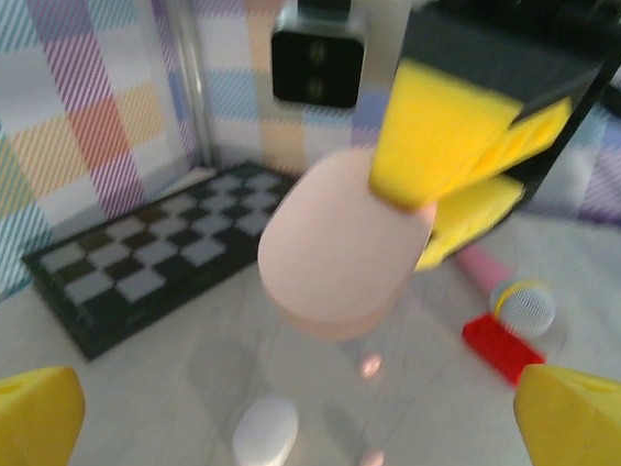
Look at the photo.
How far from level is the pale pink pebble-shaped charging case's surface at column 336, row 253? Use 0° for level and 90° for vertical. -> 31 degrees
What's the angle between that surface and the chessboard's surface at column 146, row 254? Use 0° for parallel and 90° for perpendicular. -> 31 degrees
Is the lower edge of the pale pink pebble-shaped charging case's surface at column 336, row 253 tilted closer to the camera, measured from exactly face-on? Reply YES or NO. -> YES
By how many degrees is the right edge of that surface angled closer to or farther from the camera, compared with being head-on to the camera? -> 0 degrees
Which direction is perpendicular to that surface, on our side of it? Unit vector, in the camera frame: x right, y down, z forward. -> x=-0.06, y=-0.44, z=-0.90
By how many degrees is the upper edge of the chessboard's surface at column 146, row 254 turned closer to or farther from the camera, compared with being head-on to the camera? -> Farther from the camera by 56 degrees
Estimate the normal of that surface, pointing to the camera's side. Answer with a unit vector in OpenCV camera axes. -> x=-0.05, y=-0.83, z=-0.55
